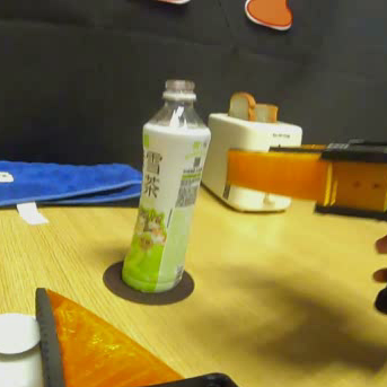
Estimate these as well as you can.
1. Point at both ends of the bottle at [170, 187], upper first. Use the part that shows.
[179, 80] and [149, 292]
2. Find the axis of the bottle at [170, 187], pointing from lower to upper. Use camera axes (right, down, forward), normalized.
[0.13, -0.94, -0.33]
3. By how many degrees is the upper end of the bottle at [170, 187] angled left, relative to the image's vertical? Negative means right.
-8
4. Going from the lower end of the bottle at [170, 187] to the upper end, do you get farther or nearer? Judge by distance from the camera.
nearer
